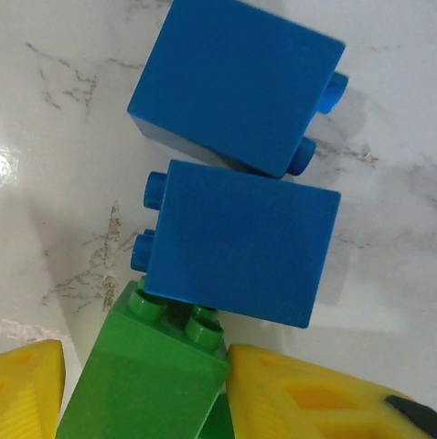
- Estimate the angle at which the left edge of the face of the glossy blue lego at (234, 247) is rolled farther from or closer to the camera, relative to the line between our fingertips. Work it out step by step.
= Normal (right, down, forward): (0.08, 0.04, -1.00)
Line between the fingertips: (0.98, 0.00, 0.19)
Result: 6° farther
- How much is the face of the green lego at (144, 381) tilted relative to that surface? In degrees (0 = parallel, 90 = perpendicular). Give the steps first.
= Normal (right, down, forward): (0.08, 0.05, -1.00)
Other normal: (0.08, 0.04, -1.00)
Result: 1°
